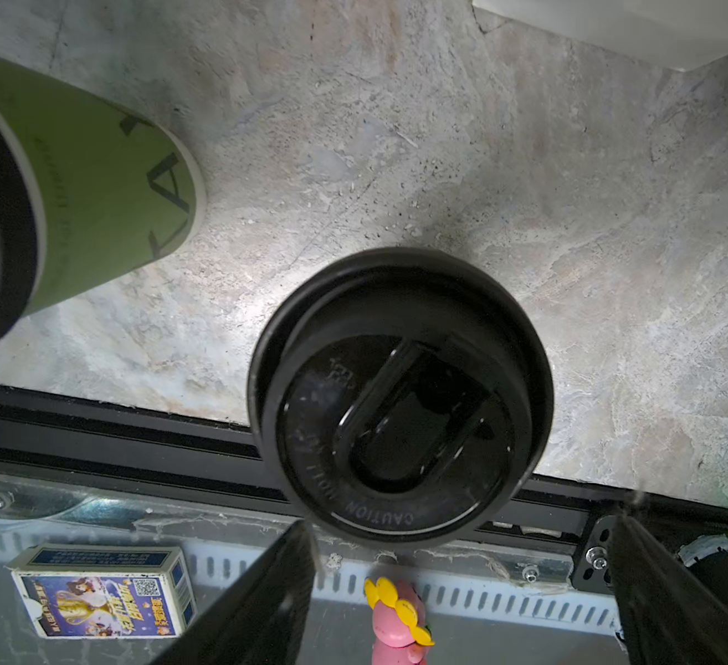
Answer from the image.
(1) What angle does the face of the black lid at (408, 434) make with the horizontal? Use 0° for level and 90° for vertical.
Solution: 3°
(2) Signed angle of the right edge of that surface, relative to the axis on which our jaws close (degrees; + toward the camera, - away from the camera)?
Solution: -2
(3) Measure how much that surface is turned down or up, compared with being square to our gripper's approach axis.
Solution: 5° up
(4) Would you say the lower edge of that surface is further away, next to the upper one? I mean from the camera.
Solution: yes
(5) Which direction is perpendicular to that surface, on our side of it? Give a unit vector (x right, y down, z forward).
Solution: x=-0.18, y=0.39, z=-0.90
